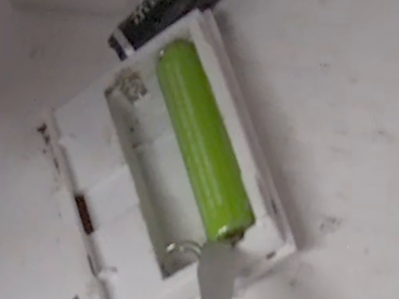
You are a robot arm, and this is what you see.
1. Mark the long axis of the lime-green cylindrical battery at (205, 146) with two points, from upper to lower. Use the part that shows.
(171, 45) and (236, 238)
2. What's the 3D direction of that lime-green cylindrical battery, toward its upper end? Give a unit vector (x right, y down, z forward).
x=-0.29, y=-0.73, z=0.62
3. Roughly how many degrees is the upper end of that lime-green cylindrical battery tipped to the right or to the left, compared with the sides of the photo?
19° left
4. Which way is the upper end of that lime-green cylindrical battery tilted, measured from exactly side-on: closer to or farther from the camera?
Farther
